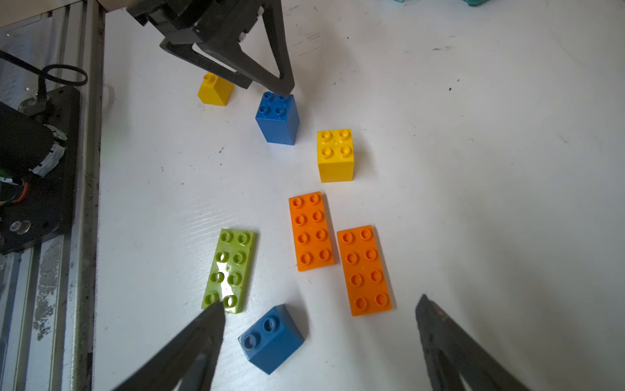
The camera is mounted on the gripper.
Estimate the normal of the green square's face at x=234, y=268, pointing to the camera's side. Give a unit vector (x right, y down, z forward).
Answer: [-0.07, -0.33, -0.94]
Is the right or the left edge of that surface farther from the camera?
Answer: Left.
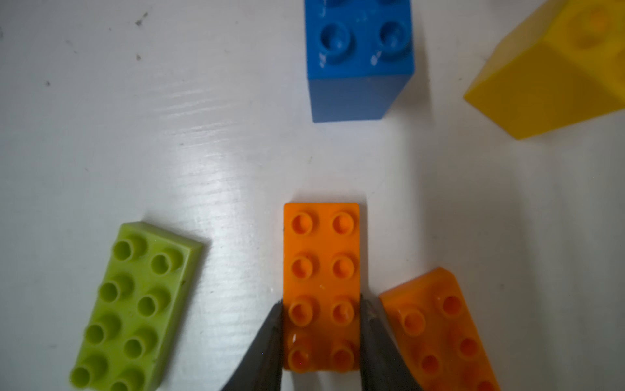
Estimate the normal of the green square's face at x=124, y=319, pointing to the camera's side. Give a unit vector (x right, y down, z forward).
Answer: [-0.01, 0.00, -1.00]
